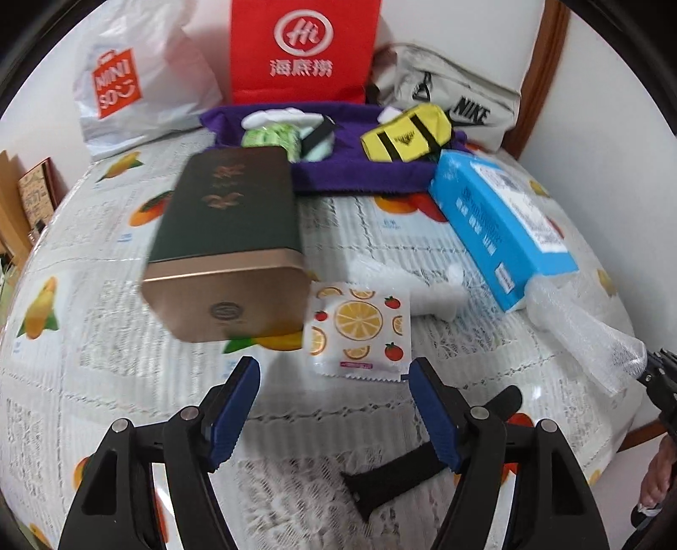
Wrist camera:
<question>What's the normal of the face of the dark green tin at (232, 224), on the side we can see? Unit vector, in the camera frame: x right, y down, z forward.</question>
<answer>x=0.15, y=-0.60, z=-0.79</answer>
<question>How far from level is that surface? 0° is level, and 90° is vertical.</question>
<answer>1 degree</answer>
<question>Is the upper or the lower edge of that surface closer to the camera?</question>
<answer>lower</answer>
